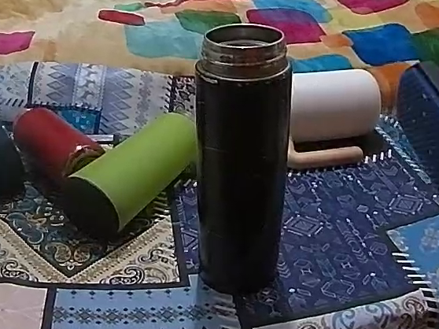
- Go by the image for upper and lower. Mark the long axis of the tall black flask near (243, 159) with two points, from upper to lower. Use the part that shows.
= (241, 23) and (242, 293)
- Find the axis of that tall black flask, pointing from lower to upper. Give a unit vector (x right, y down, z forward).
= (-0.03, -0.86, -0.52)
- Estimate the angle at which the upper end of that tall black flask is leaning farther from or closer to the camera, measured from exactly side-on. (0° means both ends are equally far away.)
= 33° closer to the camera
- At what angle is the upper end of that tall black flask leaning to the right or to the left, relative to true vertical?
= 2° to the left
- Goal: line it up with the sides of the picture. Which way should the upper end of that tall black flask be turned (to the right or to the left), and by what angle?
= 0°
